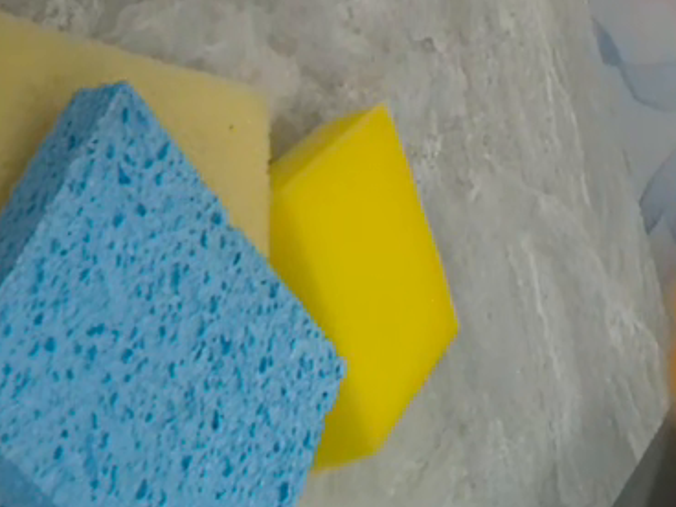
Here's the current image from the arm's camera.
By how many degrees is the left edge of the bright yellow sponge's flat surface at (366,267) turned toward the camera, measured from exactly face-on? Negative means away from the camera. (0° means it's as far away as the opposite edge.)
56
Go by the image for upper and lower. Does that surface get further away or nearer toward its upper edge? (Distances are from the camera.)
Further away.
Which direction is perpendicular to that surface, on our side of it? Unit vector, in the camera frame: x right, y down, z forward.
x=0.80, y=-0.19, z=-0.57
